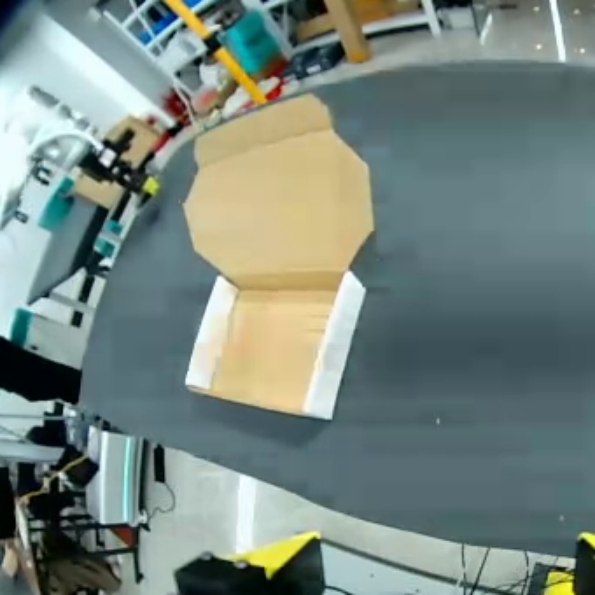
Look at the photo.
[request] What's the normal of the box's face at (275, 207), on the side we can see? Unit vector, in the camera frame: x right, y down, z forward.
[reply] x=-0.56, y=0.43, z=-0.71
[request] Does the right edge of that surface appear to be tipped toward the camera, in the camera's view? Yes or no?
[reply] yes
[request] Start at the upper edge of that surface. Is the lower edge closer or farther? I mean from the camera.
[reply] farther
